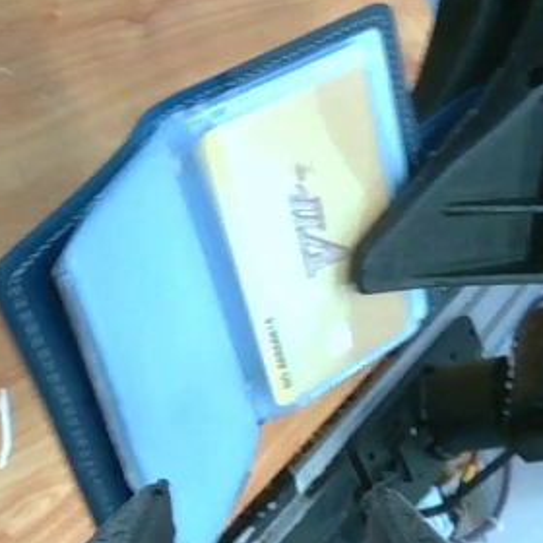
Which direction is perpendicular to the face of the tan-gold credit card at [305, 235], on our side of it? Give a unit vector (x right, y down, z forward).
x=0.57, y=0.23, z=-0.79
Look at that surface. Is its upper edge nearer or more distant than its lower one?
Nearer
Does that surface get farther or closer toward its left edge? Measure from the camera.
Closer
